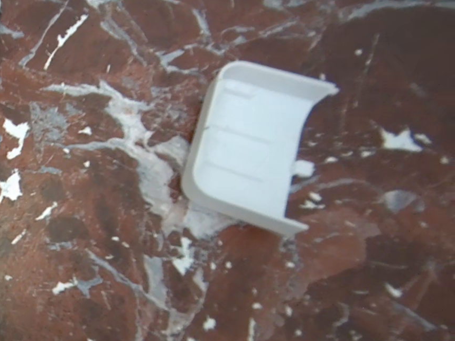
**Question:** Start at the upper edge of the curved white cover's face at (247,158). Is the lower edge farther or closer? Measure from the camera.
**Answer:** Closer

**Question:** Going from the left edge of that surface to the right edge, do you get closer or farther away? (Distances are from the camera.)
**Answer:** Farther away

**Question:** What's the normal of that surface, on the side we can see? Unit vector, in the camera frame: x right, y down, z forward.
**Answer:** (0.58, -0.39, -0.72)

